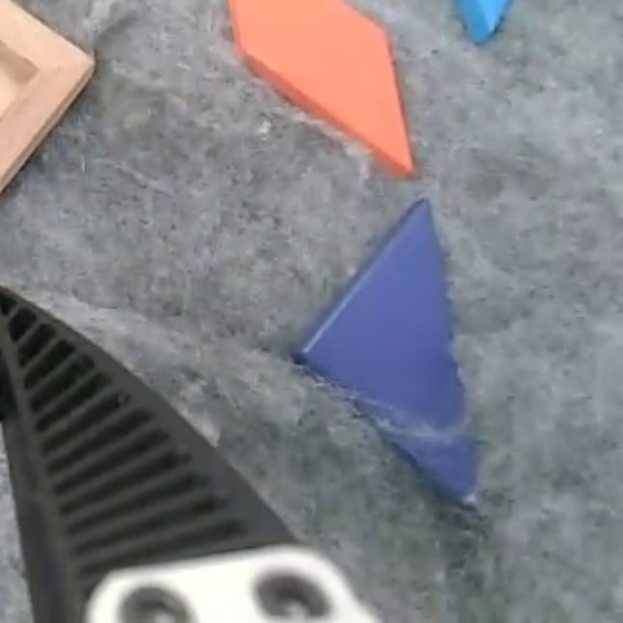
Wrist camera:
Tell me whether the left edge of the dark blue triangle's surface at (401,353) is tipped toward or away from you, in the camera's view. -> Toward me.
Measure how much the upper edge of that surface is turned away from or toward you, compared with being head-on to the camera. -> 7 degrees away from me.
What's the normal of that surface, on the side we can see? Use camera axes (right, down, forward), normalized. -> (0.36, -0.14, -0.92)
